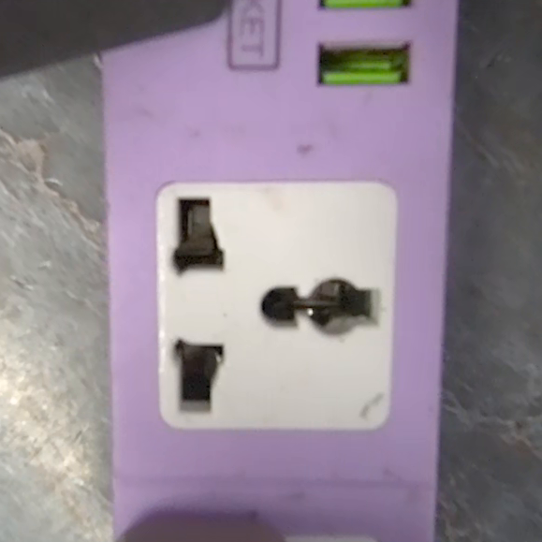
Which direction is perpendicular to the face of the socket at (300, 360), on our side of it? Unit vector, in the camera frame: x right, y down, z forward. (0.09, 0.13, -0.99)
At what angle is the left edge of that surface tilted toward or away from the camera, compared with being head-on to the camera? Toward the camera by 8°
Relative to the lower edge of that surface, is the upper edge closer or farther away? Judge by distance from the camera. Closer
